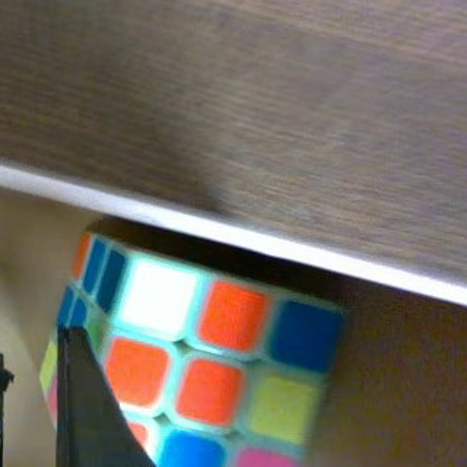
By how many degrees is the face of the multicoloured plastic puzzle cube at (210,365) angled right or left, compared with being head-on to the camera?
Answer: 27 degrees right
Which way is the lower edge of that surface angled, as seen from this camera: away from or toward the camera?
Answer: away
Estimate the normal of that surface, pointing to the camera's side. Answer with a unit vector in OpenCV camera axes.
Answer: (0.47, 0.11, -0.87)
